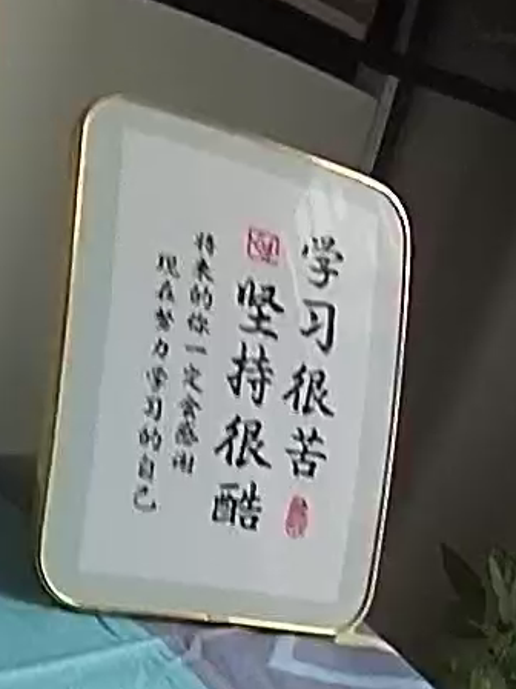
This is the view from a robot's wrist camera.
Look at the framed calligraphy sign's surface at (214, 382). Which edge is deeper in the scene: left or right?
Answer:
right
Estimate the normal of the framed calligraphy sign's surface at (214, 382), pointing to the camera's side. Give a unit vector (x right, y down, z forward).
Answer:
x=0.55, y=-0.07, z=-0.83
